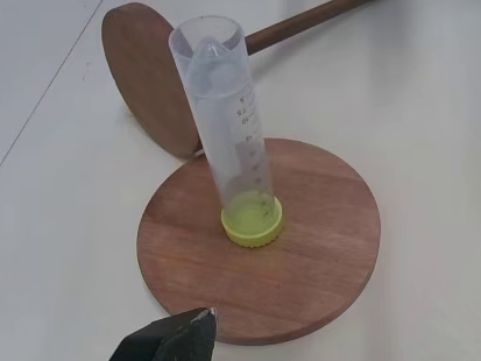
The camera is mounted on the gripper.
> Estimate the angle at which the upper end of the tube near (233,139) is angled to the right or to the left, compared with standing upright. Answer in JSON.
{"direction": "right", "degrees": 2}
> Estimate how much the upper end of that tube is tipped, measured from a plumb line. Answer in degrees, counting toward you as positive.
-5
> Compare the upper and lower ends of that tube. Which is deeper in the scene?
the lower end
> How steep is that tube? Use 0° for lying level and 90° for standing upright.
85°
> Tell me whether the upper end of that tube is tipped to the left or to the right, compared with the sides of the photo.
left
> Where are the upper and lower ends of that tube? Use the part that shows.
(203,16) and (258,245)
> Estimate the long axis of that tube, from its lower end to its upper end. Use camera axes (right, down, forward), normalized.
[-0.16, -0.72, -0.68]
